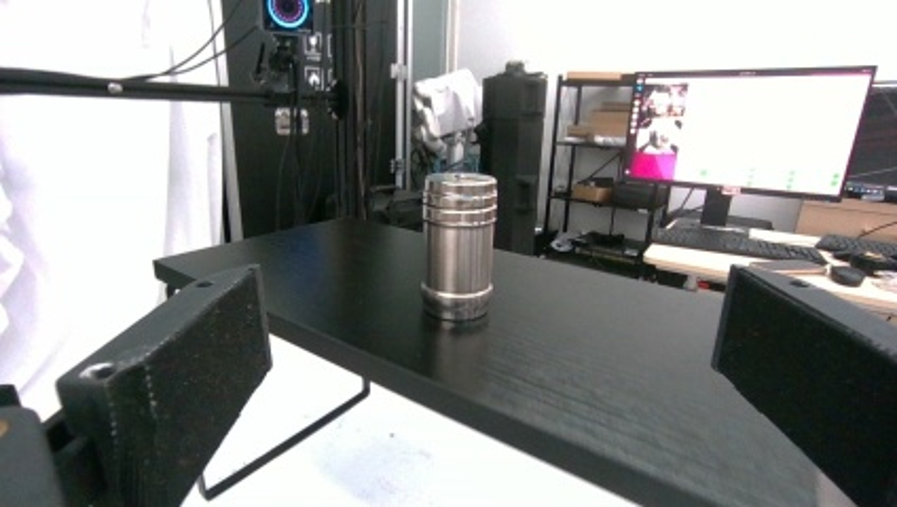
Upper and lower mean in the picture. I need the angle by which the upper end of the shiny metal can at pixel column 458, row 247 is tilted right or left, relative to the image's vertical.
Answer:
right by 2 degrees
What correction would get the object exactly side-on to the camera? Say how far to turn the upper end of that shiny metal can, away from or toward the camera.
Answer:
turn it away from the camera by 15 degrees
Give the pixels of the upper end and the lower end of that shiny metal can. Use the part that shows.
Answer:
column 460, row 173 and column 456, row 320
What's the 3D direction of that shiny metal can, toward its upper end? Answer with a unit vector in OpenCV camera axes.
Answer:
(0.02, -0.96, -0.27)
